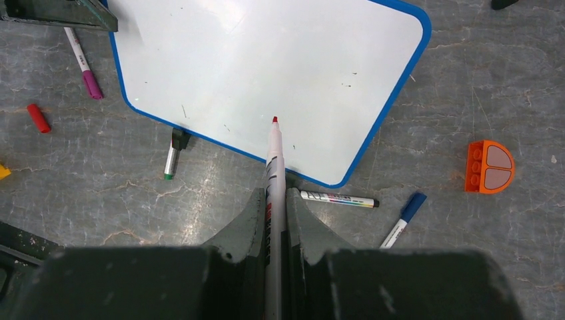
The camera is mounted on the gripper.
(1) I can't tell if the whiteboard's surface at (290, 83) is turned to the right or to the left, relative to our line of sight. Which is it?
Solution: to the left
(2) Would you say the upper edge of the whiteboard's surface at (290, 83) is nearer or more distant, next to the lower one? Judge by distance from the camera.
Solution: nearer
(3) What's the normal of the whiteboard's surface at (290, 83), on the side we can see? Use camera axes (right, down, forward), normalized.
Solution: (-0.25, 0.64, -0.73)
